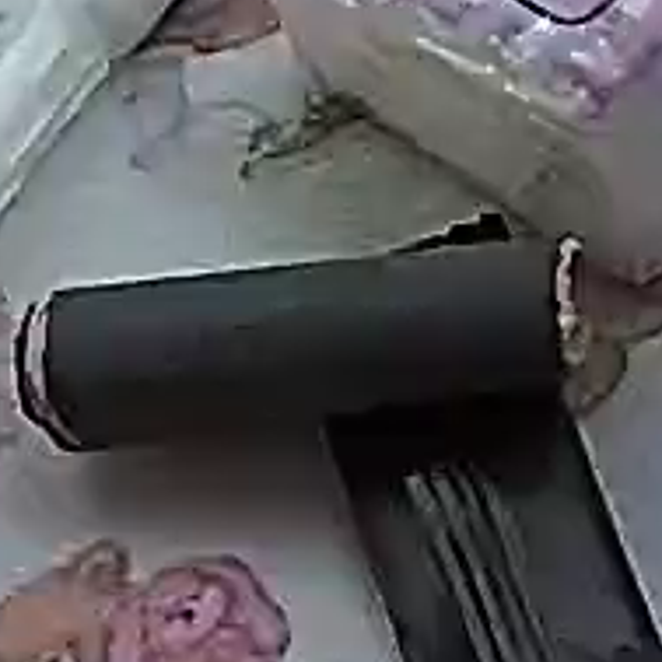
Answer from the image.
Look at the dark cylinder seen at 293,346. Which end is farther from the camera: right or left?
left

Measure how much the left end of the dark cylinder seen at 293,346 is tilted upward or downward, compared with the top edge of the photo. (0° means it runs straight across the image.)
down by 8 degrees

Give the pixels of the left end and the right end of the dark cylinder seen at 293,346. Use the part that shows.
15,383 and 572,308

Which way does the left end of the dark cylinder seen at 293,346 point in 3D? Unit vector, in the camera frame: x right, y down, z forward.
x=-0.97, y=0.14, z=0.19

